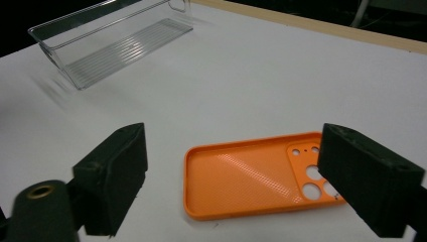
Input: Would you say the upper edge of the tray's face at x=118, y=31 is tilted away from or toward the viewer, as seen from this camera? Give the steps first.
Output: Normal (right, down, forward): [0.73, 0.55, -0.40]
Result: Toward the viewer
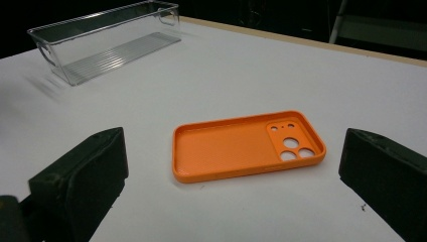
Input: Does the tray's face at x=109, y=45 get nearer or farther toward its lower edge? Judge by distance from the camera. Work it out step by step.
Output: Normal (right, down, forward): [0.78, 0.43, -0.46]
Result: Farther
